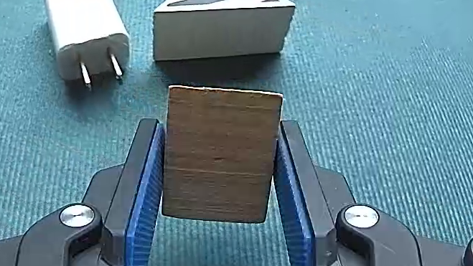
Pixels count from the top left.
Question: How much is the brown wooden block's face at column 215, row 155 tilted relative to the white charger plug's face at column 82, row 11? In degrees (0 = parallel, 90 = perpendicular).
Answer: 52 deg

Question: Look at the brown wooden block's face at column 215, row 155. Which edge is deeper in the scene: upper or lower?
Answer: Lower

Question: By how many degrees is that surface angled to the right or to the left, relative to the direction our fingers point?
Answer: 2 deg left

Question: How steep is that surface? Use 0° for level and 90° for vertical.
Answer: 51 deg

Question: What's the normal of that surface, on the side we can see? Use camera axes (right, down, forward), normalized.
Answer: x=0.02, y=0.33, z=-0.94

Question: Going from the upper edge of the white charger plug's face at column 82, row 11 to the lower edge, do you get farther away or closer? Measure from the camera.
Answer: Closer

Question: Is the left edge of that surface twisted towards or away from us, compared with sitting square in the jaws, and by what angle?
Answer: 4 deg towards

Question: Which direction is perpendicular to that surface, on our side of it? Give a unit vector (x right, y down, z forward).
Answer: x=0.12, y=-0.54, z=-0.84

